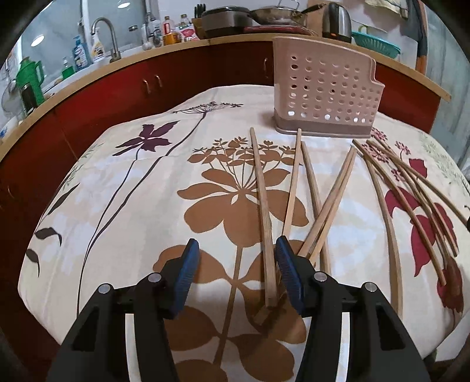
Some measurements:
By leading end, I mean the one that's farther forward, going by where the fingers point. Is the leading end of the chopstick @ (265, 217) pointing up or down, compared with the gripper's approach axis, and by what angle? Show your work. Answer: Ends: upper (252, 127); lower (272, 306)
Axis, lower to upper (right, down, forward): (0.01, -0.72, 0.70)
Fingers: (0.00, -0.23, 0.97)
Result: 33 deg up
